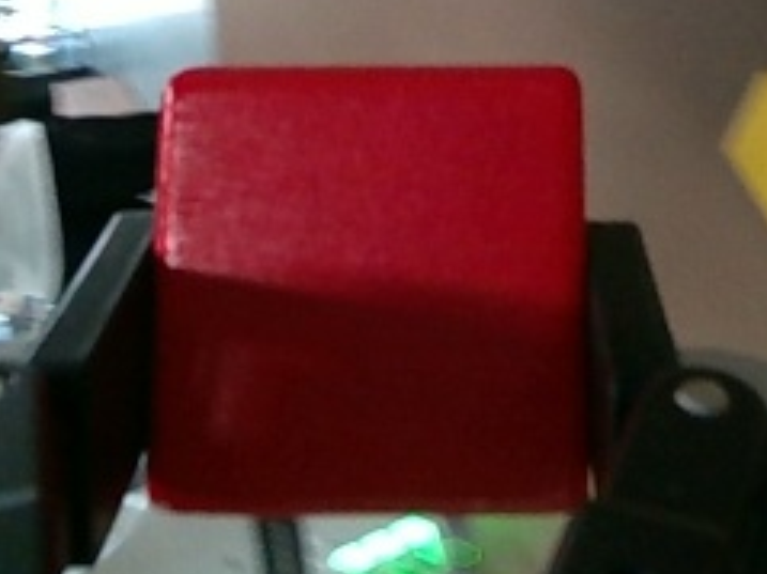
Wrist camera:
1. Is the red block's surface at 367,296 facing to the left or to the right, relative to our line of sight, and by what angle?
left by 6°
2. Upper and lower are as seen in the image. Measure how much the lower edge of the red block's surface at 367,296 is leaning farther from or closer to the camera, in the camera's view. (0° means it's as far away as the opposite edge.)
farther by 7°
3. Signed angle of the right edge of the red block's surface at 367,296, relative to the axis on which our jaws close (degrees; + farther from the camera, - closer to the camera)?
-2
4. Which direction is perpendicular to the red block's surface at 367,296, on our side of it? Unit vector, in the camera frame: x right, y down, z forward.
(-0.09, 0.12, -0.99)
